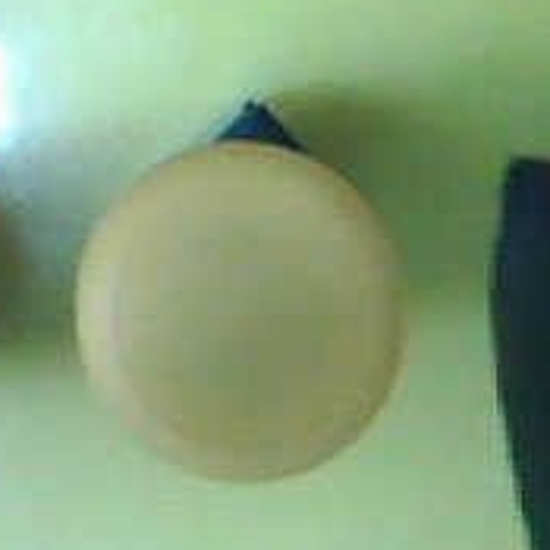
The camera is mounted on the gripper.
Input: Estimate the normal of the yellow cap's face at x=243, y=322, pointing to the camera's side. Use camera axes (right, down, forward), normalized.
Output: x=0.00, y=0.15, z=-0.99
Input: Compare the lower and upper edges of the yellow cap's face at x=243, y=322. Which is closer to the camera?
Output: upper
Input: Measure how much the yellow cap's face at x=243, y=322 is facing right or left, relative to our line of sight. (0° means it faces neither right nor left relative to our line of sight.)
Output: 1° left
